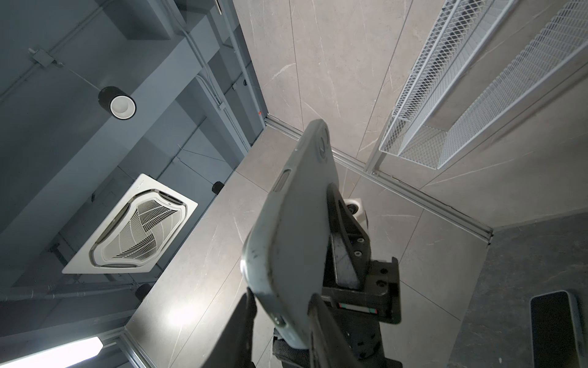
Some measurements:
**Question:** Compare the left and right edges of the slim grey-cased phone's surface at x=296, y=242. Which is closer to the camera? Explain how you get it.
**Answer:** Normal (right, down, forward): (0.91, -0.14, -0.38)
Result: left

